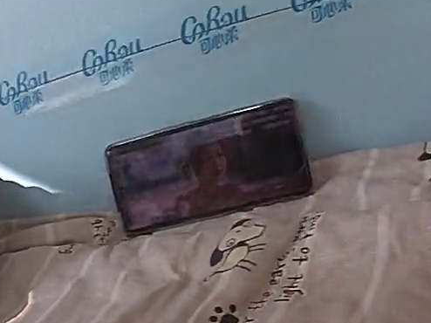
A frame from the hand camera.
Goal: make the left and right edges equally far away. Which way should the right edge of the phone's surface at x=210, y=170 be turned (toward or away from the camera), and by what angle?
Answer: turn it away from the camera by 17 degrees
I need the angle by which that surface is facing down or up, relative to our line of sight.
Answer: down by 4 degrees
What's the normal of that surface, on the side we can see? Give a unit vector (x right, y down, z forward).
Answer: x=-0.28, y=0.05, z=-0.96
